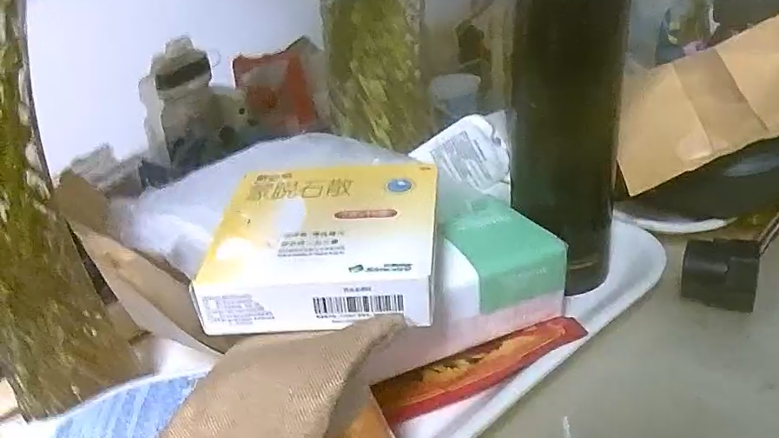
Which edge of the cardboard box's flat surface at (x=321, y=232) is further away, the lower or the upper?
upper
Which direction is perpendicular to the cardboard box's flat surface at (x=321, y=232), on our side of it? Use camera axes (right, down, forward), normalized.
(-0.05, -0.83, -0.55)
